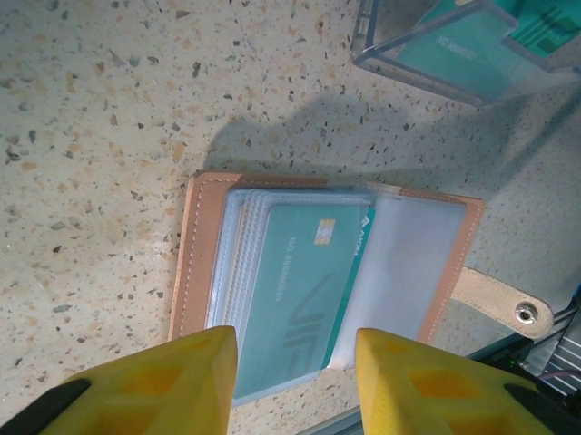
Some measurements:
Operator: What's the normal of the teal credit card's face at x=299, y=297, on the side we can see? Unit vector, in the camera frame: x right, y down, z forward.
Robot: (0.51, 0.35, -0.79)
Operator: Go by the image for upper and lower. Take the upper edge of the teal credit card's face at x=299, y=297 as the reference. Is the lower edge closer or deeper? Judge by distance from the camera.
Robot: Deeper
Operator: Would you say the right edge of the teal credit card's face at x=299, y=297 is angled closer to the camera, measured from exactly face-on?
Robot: Nope
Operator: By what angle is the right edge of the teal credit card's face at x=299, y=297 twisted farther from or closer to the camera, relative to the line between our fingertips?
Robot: 31 deg farther from the camera
